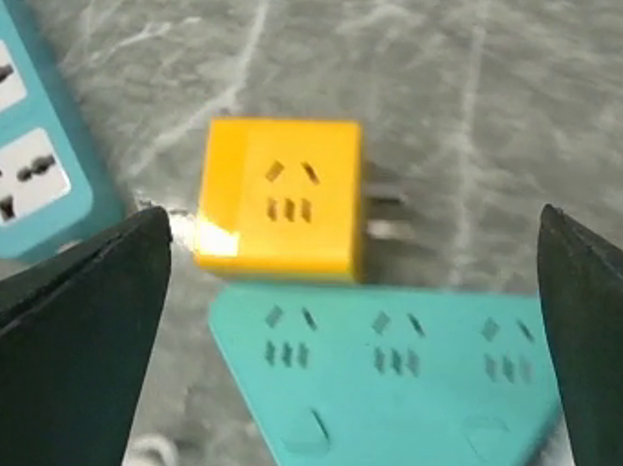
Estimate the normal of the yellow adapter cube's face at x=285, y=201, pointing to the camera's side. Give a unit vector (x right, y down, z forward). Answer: (-0.14, -0.15, -0.98)
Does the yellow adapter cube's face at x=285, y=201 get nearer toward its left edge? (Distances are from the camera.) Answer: nope
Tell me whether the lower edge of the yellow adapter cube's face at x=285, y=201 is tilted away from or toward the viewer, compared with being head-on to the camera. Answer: toward the viewer
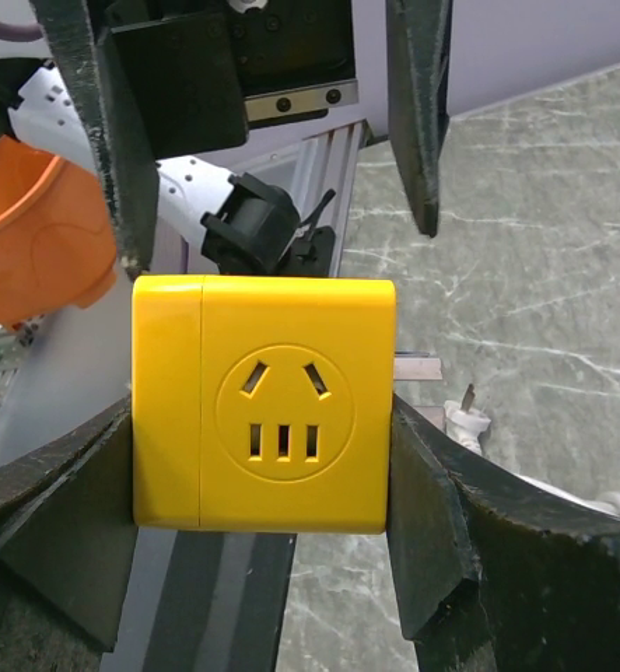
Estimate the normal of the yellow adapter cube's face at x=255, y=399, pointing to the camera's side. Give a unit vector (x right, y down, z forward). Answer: (0.06, 0.06, -1.00)
